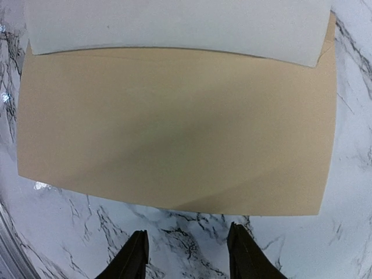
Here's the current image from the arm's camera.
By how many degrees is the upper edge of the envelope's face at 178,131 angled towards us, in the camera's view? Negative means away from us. 2
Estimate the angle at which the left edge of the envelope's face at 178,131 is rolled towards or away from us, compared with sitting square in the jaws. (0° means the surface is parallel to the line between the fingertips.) 6 deg away.
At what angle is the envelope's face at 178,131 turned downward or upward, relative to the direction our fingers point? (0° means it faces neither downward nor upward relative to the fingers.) 22 deg up.
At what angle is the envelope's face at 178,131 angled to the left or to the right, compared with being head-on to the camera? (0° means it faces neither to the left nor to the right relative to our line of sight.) 7 deg left.
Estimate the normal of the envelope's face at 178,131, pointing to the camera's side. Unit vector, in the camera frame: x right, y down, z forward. x=-0.08, y=0.08, z=-0.99
